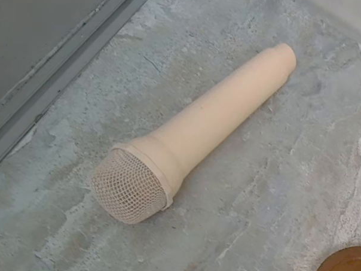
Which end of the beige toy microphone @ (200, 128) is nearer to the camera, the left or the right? Left.
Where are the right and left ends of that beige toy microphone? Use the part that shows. (291, 49) and (106, 210)
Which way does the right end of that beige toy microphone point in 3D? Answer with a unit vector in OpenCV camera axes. [0.63, -0.53, 0.57]
